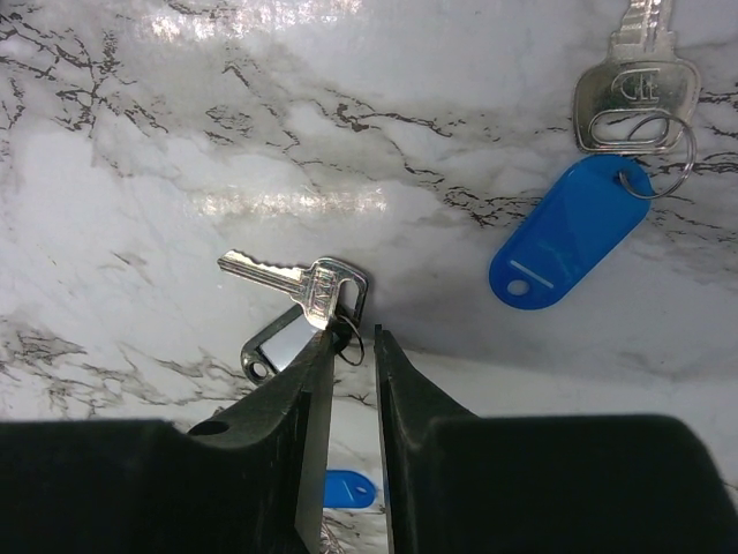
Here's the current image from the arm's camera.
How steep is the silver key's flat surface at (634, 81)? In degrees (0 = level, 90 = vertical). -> 0°
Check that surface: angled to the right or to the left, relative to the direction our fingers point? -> left
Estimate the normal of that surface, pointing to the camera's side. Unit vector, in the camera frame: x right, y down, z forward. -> (-0.27, 0.48, -0.84)
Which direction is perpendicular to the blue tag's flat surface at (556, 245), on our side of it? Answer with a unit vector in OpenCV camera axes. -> (-0.32, 0.49, -0.81)
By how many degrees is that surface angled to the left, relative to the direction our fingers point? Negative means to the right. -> 20
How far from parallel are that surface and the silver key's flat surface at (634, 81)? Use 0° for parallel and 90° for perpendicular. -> 4°
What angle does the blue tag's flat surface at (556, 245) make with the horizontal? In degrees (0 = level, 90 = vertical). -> 3°
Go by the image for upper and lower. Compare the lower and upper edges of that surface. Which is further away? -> lower
